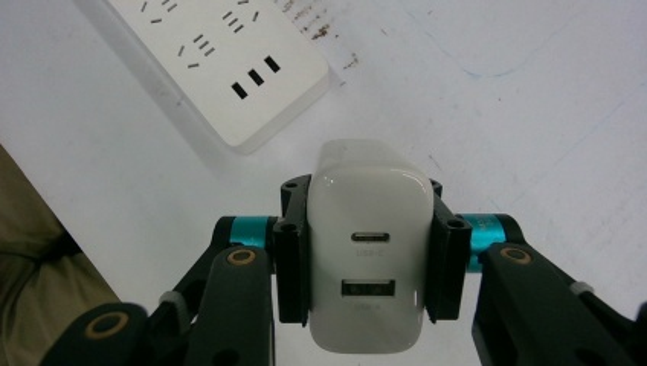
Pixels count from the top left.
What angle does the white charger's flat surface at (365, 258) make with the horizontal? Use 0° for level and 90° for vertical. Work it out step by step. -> Normal (right, down, forward): [-0.01, 0.24, -0.97]
Up: [-0.01, -0.10, -1.00]
Result: 20°.
